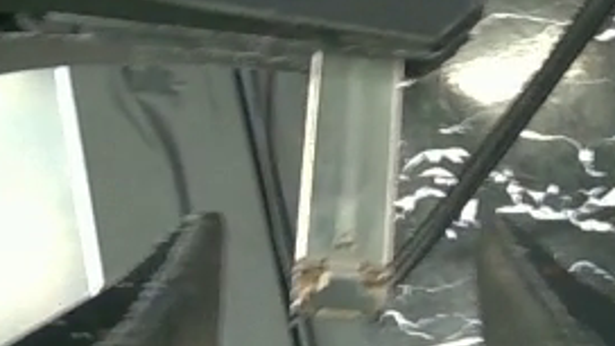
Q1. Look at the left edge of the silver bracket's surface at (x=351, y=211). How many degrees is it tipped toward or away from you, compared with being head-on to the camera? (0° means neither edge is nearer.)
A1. Toward me by 6°.

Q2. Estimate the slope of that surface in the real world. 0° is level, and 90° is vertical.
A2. 26°.

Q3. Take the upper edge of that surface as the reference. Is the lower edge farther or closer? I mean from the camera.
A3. Closer.

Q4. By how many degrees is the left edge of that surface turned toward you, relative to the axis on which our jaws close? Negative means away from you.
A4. 6

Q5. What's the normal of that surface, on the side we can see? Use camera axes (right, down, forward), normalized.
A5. (0.05, -0.25, -0.97)

